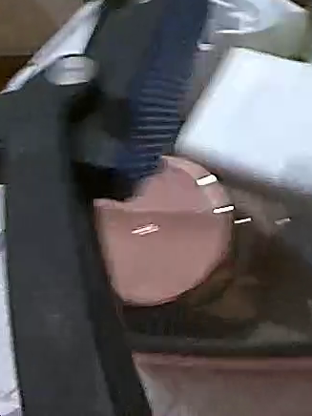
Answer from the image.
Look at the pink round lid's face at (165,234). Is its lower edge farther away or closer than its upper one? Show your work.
Normal (right, down, forward): [-0.37, -0.25, -0.89]
Result: Closer.
